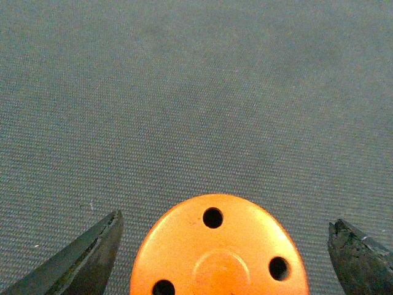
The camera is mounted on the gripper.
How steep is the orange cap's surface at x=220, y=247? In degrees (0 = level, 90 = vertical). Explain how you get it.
Normal (right, down, forward): (-0.04, -0.43, -0.90)
Up: (0.05, -0.50, -0.87)
Result: 6°
